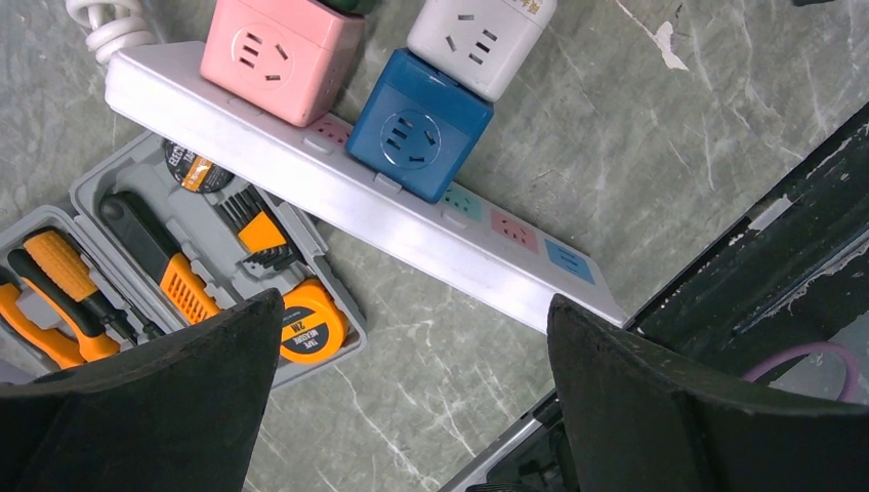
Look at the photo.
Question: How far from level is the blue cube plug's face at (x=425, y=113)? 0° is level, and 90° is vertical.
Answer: 4 degrees.

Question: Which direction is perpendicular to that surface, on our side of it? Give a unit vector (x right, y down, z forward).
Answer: [-0.09, 0.41, -0.91]

